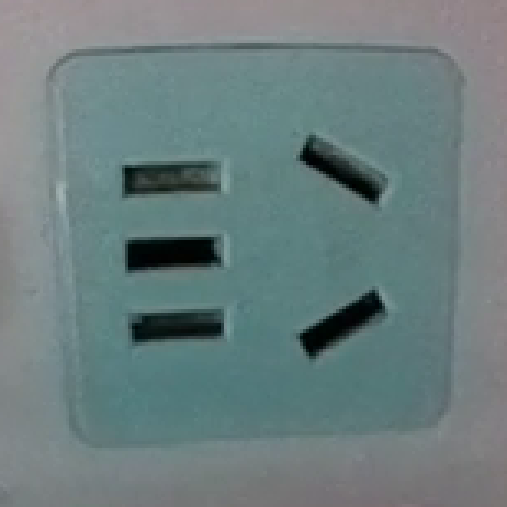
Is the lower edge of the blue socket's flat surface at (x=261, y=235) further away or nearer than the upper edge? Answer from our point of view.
further away
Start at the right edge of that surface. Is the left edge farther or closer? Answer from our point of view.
closer
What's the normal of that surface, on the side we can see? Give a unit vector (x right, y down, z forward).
(0.20, 0.16, -0.97)
